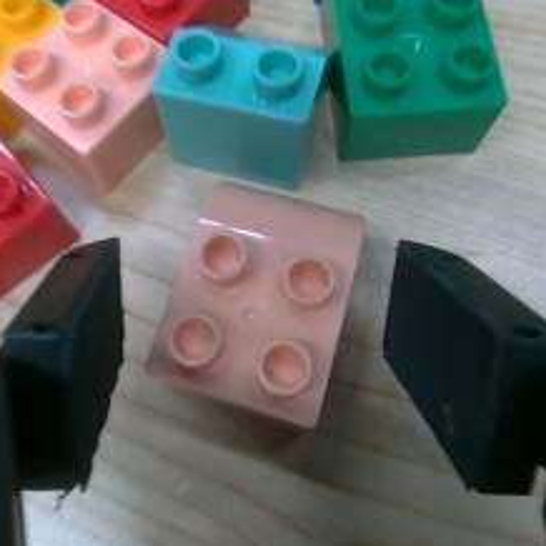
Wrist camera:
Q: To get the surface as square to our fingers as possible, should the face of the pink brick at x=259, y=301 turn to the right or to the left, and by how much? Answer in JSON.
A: {"turn": "right", "degrees": 9}
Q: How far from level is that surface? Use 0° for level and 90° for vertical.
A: 1 degree
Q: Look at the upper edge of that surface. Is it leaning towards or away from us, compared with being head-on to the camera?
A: away
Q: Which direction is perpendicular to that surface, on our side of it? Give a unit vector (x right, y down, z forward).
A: x=0.01, y=-0.29, z=-0.96
